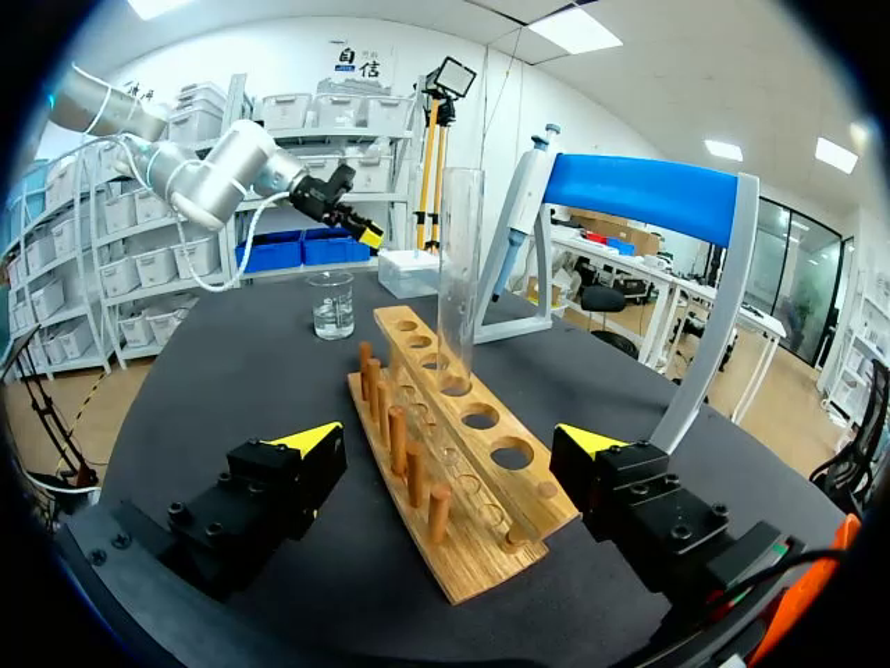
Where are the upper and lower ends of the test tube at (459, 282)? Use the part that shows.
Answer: (460, 168) and (457, 396)
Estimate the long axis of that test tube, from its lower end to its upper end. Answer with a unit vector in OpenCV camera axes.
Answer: x=0.00, y=-0.90, z=-0.44
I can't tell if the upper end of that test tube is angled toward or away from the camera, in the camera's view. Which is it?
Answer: toward the camera
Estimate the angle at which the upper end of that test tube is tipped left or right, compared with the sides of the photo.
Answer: 1 deg right
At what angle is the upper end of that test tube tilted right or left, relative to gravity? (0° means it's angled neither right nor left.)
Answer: 4 deg left
